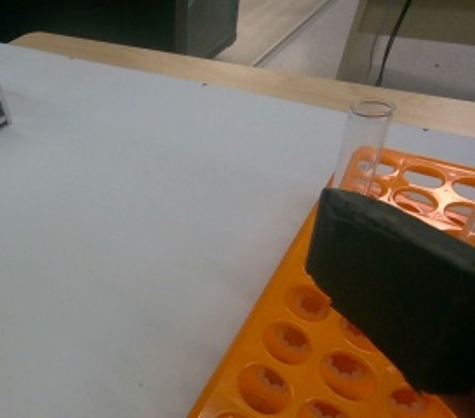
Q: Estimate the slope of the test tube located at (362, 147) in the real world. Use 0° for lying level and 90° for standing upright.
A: 84 degrees
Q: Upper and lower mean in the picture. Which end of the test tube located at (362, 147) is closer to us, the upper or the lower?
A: upper
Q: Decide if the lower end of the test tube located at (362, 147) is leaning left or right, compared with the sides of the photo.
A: left
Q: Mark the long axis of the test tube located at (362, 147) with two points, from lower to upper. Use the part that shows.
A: (350, 192) and (374, 99)
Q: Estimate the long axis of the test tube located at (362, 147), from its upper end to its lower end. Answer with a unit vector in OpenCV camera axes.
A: (-0.02, 0.76, 0.65)
